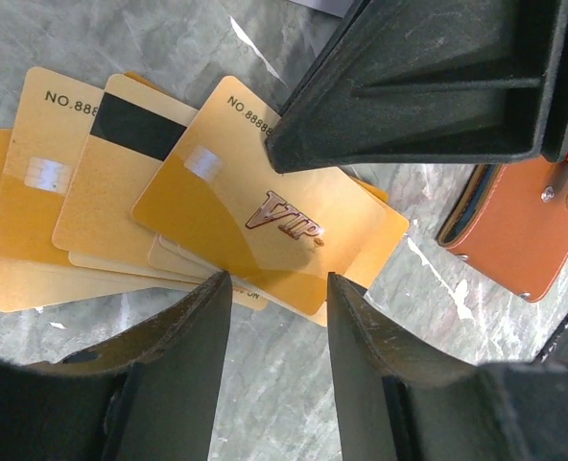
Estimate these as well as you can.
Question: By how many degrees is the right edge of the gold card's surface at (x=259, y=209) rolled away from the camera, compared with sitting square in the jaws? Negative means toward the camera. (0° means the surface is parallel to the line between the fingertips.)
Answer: 26

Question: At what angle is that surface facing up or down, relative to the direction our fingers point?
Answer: up by 32 degrees

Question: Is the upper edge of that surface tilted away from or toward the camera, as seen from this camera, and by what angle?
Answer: toward by 16 degrees

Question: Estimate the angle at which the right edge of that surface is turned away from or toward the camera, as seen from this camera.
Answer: away by 22 degrees

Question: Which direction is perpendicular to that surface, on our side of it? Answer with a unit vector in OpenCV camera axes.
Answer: [0.41, 0.30, -0.86]

